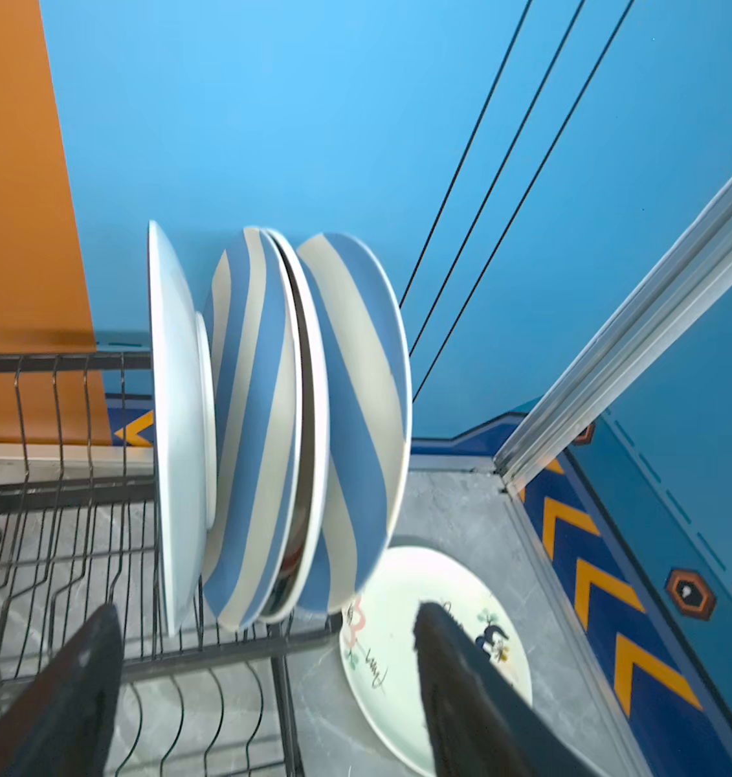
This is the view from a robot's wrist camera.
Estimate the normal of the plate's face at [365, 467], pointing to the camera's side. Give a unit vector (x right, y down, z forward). (-0.75, -0.03, -0.66)
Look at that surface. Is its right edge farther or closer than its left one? closer
